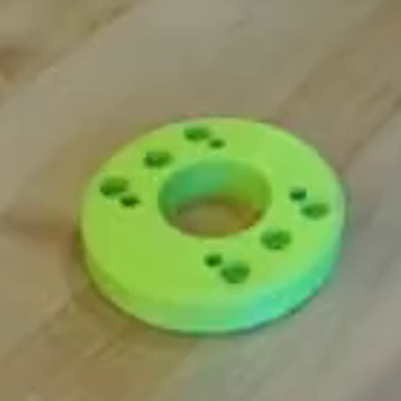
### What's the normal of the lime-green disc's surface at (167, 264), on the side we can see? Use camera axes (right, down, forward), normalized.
x=-0.04, y=-0.70, z=-0.72

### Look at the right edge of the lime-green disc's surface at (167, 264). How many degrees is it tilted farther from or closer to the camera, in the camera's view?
4° closer

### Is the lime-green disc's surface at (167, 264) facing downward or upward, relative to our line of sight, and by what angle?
41° up

